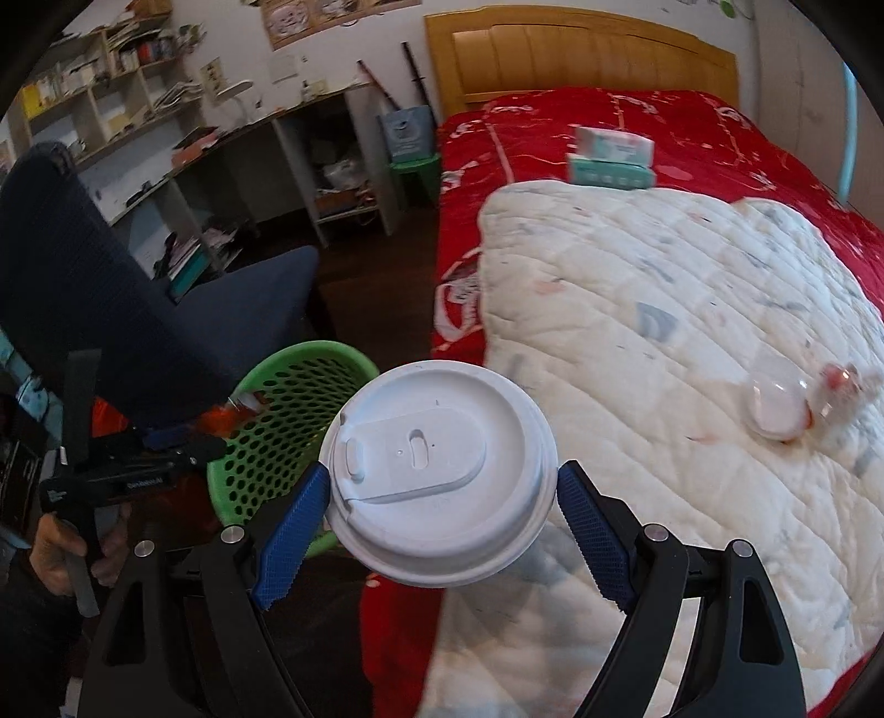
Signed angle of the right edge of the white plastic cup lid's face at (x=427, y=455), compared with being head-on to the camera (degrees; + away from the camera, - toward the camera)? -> -7
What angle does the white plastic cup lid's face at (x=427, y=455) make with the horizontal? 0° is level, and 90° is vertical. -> 3 deg
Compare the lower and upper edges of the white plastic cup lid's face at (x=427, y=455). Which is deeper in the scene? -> the upper edge
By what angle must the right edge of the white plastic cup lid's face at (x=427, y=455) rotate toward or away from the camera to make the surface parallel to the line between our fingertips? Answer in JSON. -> {"turn": "away", "degrees": 5}
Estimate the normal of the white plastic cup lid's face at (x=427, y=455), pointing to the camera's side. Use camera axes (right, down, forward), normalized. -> x=-0.08, y=-0.63, z=-0.78
